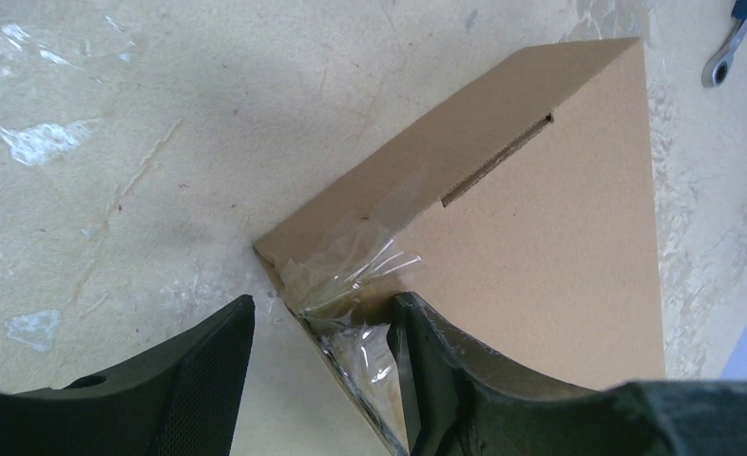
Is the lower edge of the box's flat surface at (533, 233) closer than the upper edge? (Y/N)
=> N
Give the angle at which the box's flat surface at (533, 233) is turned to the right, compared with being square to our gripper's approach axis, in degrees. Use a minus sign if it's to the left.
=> 30
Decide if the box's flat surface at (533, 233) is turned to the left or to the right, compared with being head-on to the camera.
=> Right
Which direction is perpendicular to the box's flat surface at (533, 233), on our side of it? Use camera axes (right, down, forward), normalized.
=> x=0.50, y=0.26, z=-0.83
